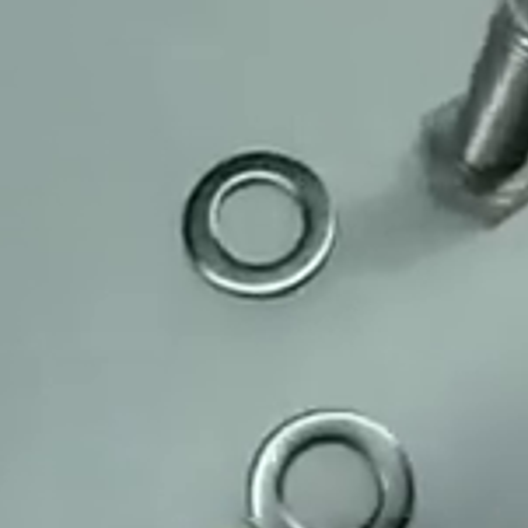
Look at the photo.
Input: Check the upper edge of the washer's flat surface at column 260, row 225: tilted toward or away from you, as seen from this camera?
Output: Away.
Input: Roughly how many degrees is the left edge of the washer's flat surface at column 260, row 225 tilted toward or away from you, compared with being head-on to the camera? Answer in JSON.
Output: {"direction": "away", "degrees": 3}
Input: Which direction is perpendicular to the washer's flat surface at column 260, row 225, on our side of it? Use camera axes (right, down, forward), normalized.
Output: (-0.05, -0.29, -0.95)
